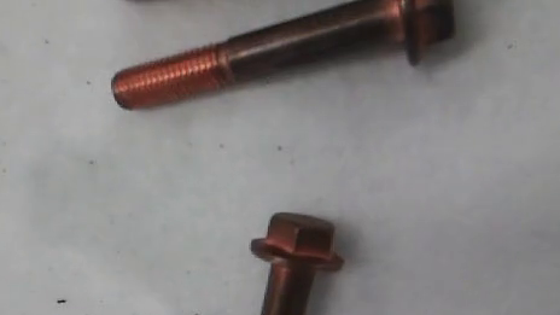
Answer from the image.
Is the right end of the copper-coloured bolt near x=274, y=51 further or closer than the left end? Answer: closer
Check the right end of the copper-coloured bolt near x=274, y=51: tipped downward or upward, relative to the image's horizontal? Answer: up
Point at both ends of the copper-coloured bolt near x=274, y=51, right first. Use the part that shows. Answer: x=453, y=8 and x=112, y=90
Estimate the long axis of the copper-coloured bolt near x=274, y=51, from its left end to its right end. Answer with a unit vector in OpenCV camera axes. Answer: x=0.96, y=-0.15, z=-0.25
